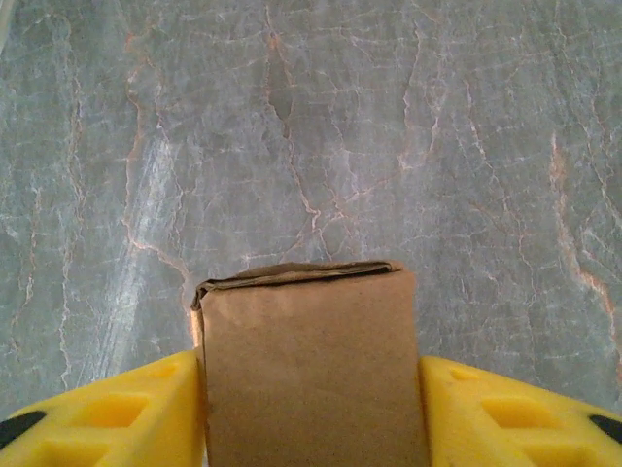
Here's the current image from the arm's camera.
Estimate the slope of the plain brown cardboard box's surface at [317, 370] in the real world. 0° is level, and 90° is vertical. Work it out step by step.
Normal (right, down, forward): (0.05, -0.03, -1.00)
Up: (-0.03, -0.10, -0.99)
Result: 6 degrees.
